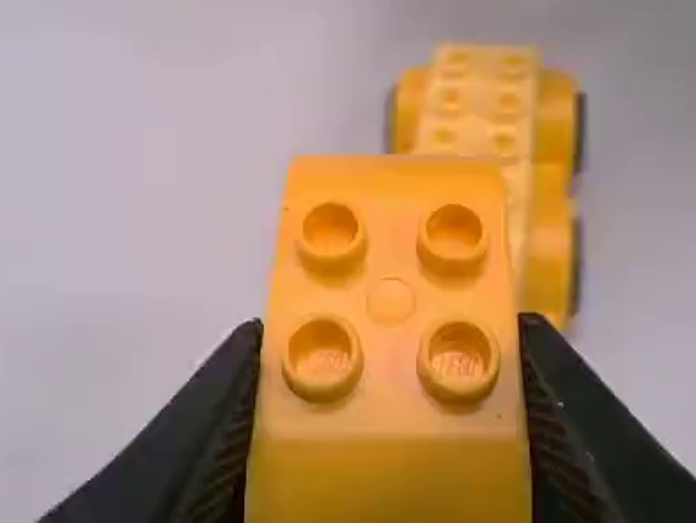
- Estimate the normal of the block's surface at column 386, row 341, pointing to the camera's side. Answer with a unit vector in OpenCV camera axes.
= [-0.03, -0.46, -0.89]
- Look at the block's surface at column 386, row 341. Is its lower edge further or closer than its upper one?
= Closer.
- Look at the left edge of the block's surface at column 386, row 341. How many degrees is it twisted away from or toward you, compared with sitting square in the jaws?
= 2° toward me.
